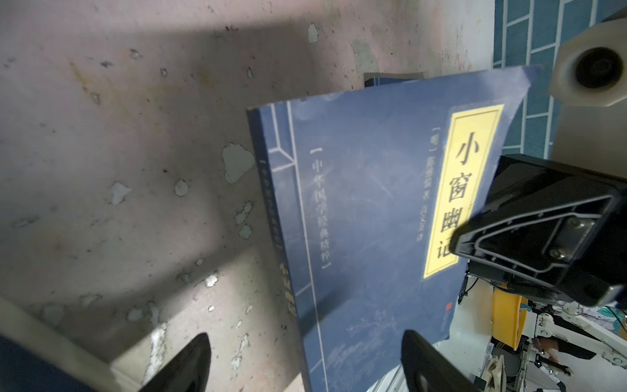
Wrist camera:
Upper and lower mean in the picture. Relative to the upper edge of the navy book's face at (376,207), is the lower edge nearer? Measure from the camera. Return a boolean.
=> False
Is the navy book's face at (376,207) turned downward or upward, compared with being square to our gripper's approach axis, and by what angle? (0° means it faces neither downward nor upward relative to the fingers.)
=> Up by 4°.
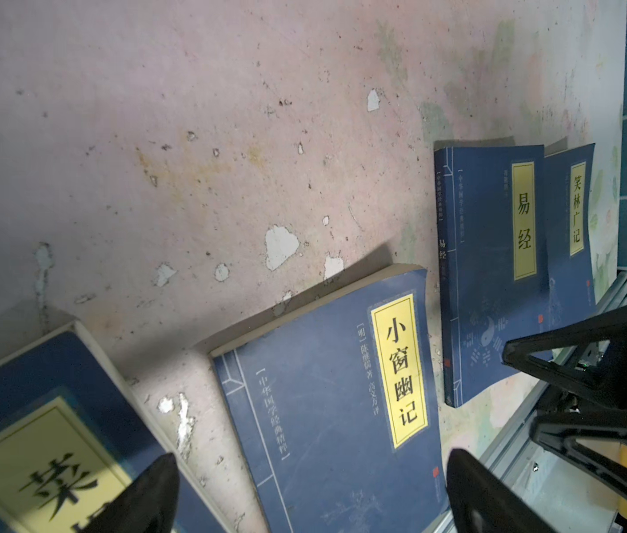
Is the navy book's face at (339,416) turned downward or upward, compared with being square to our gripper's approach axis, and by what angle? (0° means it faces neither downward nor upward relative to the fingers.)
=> Up by 20°.
